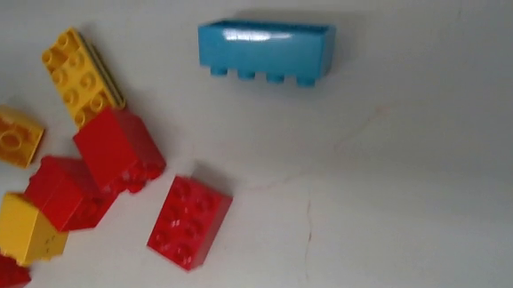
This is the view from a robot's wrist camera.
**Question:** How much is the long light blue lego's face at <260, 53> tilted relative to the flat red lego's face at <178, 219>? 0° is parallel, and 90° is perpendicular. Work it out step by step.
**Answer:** Normal (right, down, forward): x=-0.36, y=0.34, z=-0.87
Other normal: x=-0.28, y=-0.14, z=-0.95
Result: 29 deg

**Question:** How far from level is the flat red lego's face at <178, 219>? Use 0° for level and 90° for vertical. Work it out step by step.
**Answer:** Normal (right, down, forward): x=-0.28, y=-0.14, z=-0.95
Up: x=-0.28, y=-0.13, z=-0.95
Result: 1 deg

